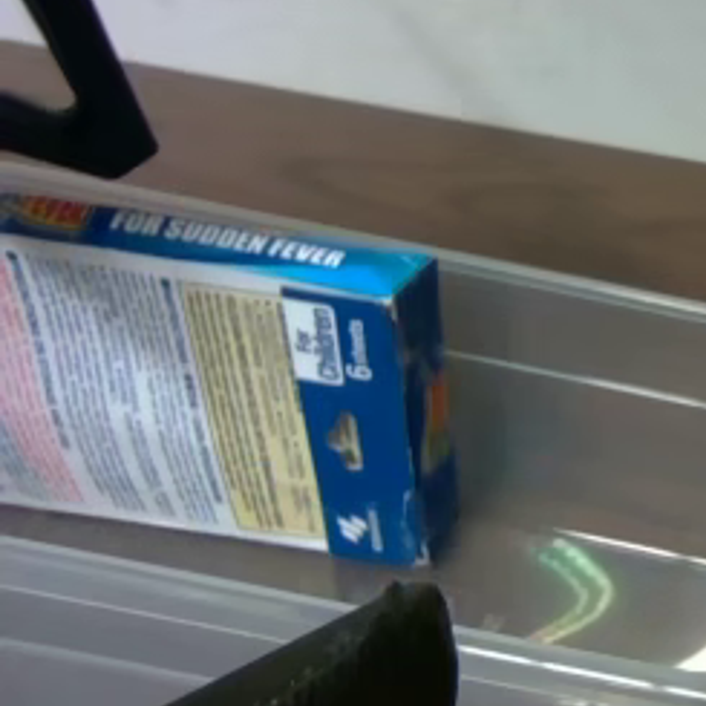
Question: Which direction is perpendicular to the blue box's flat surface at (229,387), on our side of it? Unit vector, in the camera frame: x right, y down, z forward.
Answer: x=-0.50, y=0.50, z=-0.71

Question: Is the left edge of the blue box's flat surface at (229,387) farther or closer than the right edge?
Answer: Farther.

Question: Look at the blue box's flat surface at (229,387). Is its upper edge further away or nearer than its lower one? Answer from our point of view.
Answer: Nearer.

